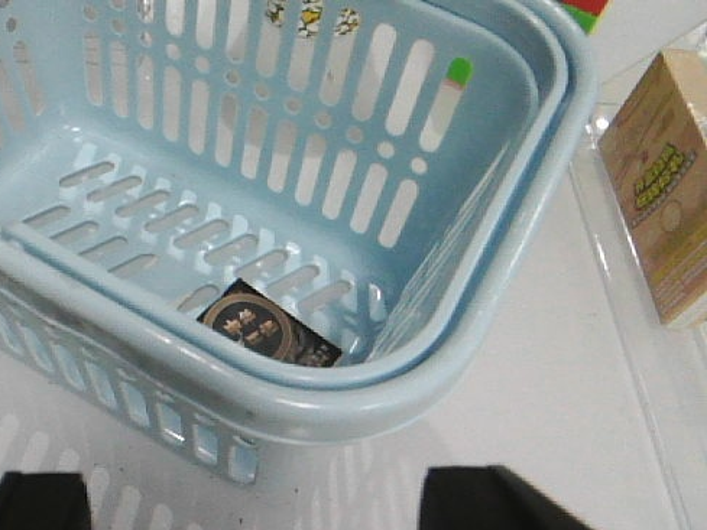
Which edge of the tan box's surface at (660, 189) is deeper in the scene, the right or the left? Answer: Left
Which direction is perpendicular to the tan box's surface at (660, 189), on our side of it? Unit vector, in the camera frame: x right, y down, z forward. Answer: x=-0.97, y=-0.05, z=-0.24
